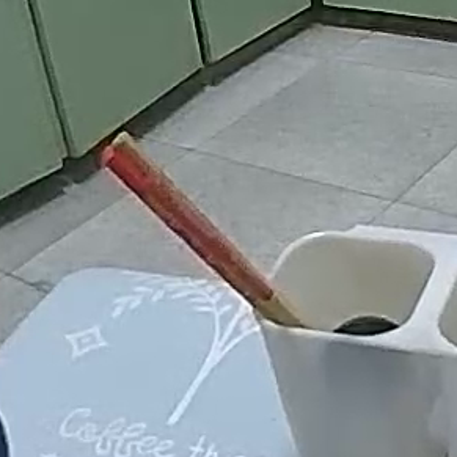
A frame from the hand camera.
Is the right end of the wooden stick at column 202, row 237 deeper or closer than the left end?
deeper
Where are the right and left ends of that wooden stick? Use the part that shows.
column 298, row 329 and column 108, row 142
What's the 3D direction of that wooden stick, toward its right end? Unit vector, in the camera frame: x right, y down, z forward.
x=0.62, y=0.62, z=0.48
